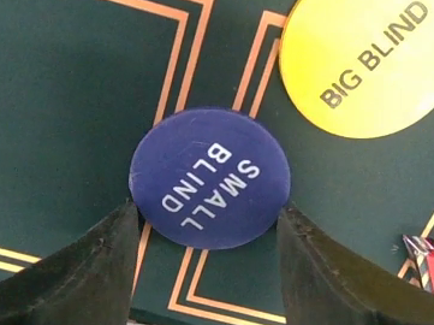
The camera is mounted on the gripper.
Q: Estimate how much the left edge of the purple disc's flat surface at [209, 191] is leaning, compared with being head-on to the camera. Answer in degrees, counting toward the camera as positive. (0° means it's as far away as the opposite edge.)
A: -4
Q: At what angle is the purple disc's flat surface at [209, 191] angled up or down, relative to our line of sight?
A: down by 30°
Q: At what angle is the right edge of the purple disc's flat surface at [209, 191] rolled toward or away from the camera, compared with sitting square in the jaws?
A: toward the camera by 3°
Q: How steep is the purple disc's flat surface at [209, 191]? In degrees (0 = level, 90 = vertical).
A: 1°
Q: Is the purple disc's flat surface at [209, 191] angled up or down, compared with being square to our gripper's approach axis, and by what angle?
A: up by 24°
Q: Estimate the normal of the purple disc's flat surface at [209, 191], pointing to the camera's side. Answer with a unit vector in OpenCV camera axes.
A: x=-0.04, y=0.45, z=-0.89
